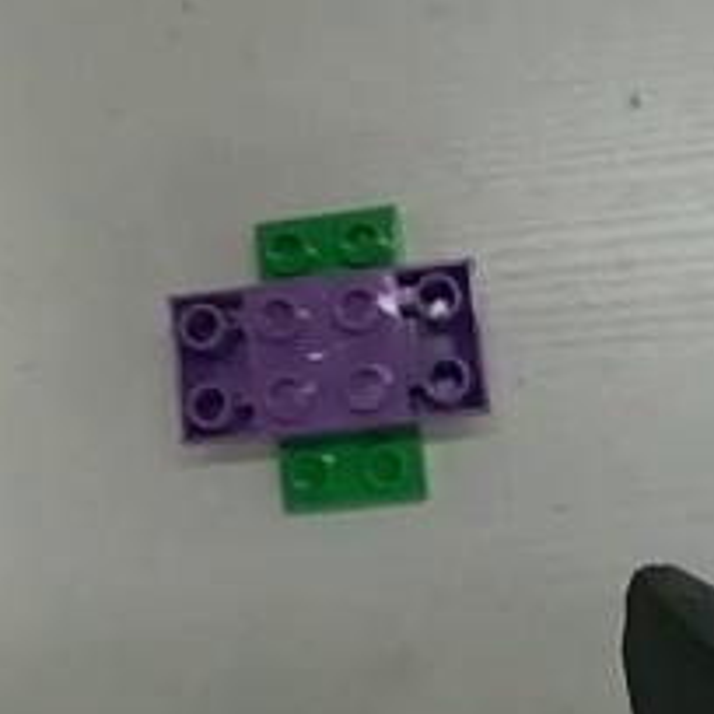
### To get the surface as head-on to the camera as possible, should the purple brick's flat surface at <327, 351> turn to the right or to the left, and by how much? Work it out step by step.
Normal (right, down, forward): x=-0.12, y=-0.08, z=-0.99
Result: Turn it 8° to the right.

